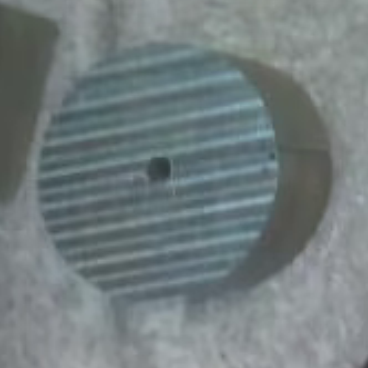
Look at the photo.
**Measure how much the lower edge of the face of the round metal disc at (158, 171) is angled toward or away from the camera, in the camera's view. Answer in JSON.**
{"direction": "none", "degrees": 0}

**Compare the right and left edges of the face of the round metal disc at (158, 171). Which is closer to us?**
The right edge

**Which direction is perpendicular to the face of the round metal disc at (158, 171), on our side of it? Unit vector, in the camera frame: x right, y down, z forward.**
(-0.42, 0.01, -0.91)

